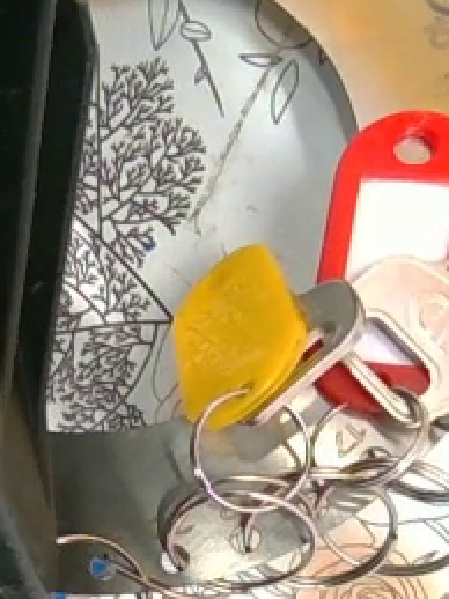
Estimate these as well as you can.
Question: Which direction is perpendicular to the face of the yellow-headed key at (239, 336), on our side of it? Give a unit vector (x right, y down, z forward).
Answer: [-0.67, -0.46, -0.59]

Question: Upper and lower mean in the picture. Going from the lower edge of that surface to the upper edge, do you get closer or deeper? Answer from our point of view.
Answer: deeper

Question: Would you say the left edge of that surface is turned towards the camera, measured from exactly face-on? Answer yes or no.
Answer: no

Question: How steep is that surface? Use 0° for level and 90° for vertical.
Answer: 46°

